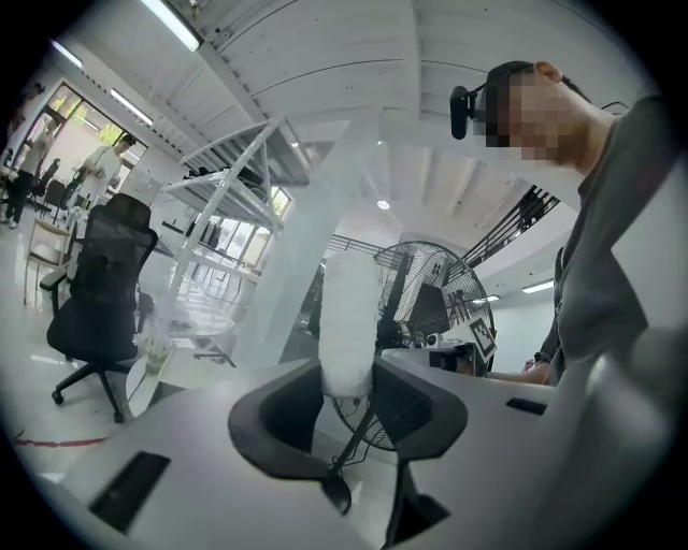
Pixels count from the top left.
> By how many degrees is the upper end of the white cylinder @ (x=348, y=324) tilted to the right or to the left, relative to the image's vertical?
2° right
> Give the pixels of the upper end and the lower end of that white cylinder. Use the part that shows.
(x=350, y=249) and (x=346, y=405)
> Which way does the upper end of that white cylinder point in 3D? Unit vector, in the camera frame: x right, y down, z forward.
x=0.03, y=-0.97, z=0.22
